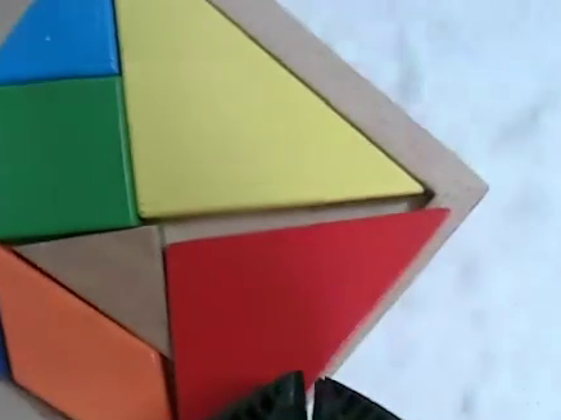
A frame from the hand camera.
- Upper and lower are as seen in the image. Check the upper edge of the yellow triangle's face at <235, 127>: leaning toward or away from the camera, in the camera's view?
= away
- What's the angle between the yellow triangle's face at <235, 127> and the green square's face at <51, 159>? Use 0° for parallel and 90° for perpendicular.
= 1 degree
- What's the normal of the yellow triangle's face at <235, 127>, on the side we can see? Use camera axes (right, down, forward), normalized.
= [-0.03, -0.09, -1.00]
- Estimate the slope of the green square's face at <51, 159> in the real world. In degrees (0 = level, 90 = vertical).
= 1 degree
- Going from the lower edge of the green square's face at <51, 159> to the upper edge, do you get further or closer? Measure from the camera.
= further
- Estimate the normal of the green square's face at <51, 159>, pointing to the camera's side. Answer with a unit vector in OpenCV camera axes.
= [-0.05, -0.08, -1.00]
